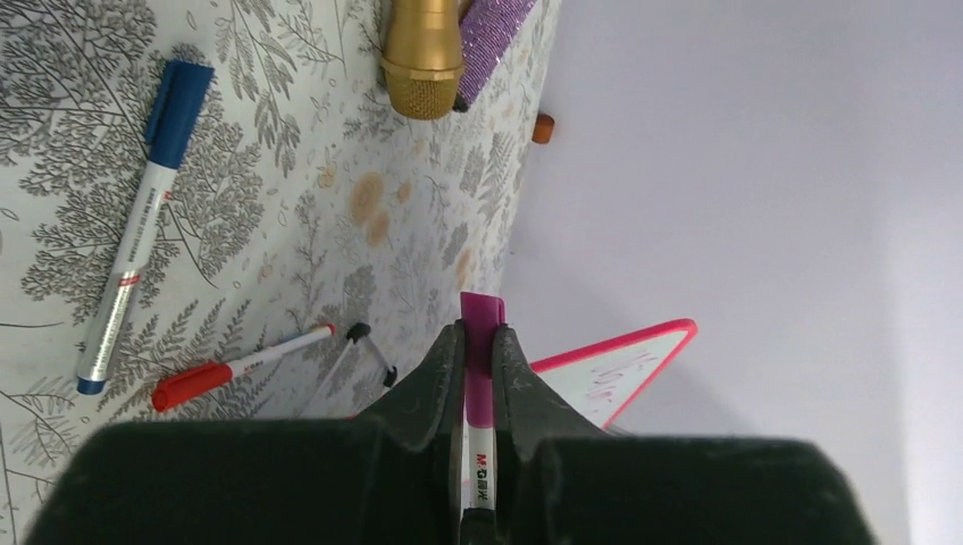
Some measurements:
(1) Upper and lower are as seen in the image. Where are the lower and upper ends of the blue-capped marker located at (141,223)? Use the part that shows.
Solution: (85,394) and (194,60)
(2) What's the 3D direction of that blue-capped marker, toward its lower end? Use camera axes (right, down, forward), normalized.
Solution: x=-0.40, y=0.91, z=0.13
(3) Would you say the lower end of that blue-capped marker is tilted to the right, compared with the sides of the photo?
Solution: no
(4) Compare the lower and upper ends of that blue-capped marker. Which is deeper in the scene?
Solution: the lower end
